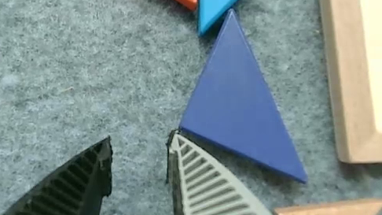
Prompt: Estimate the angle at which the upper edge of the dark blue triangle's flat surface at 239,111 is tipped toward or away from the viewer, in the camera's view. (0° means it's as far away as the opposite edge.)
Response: Away by 4 degrees

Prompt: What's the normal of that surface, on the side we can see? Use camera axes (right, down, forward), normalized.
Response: (0.05, -0.08, -1.00)

